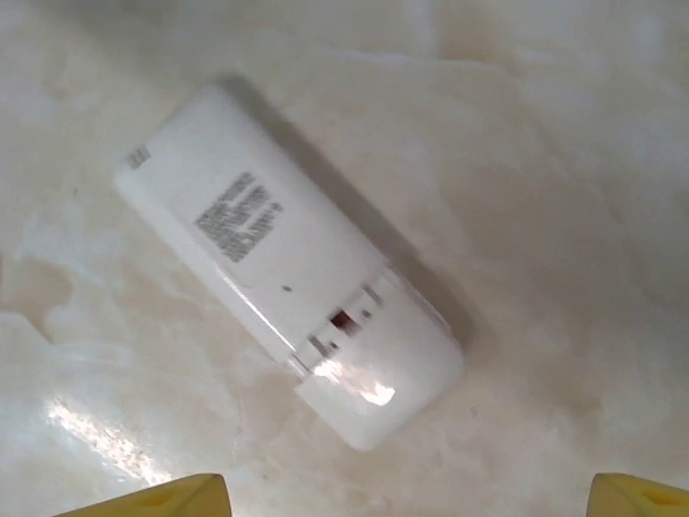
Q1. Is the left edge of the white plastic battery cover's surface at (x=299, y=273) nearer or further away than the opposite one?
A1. Further away.

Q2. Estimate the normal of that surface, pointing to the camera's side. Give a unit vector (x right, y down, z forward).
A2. x=-0.15, y=-0.11, z=-0.98

